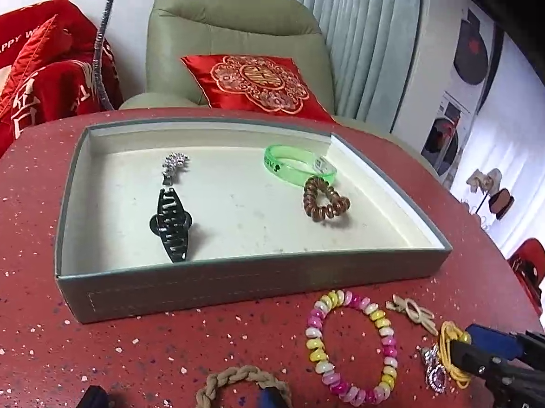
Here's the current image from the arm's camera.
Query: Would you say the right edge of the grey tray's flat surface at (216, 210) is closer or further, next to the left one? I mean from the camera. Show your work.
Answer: Normal (right, down, forward): (0.25, -0.82, -0.52)
Result: Further
